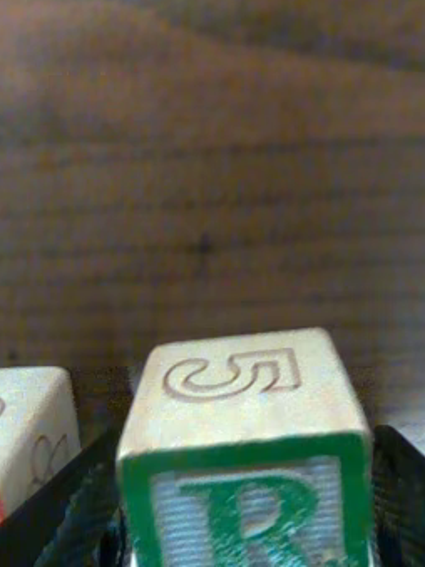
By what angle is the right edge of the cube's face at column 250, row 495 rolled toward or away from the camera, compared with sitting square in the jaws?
away from the camera by 1 degree

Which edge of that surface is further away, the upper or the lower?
the lower edge

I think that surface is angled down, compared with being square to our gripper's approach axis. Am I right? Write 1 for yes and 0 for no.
0

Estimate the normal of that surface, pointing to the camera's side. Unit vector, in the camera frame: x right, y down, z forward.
(-0.04, 0.26, -0.97)

